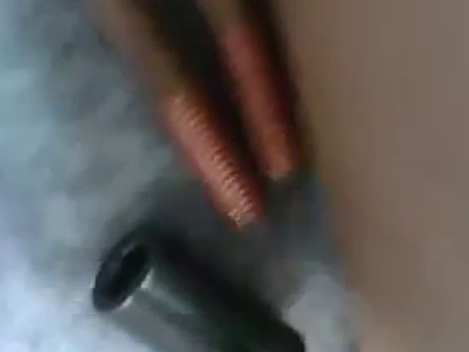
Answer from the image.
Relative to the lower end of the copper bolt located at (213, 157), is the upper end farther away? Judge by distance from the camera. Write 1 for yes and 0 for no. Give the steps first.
Ends: upper (174, 93); lower (253, 221)
Axis, lower to upper (right, down, forward): x=-0.46, y=-0.76, z=-0.46
Result: 0
